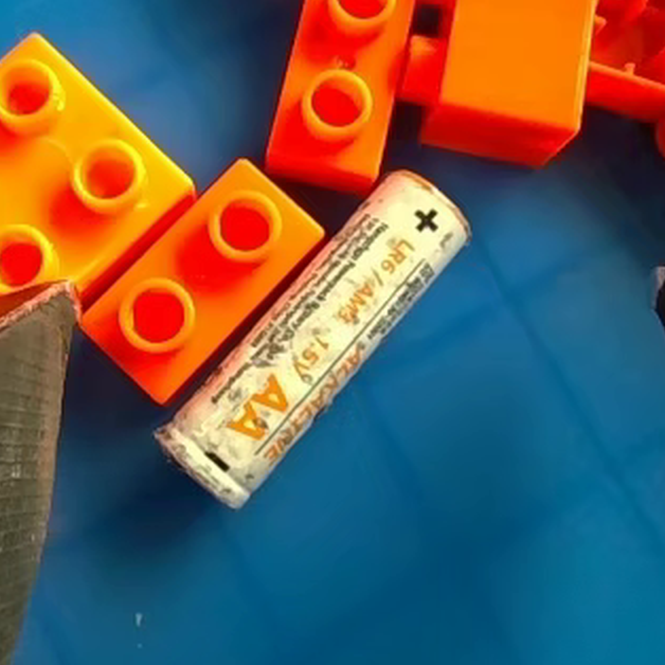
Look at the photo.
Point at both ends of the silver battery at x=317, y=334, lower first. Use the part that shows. x=195, y=478 and x=438, y=191
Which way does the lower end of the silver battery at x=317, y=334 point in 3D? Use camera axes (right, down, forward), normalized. x=-0.64, y=0.75, z=-0.16
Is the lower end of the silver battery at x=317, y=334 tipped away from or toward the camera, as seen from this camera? toward the camera
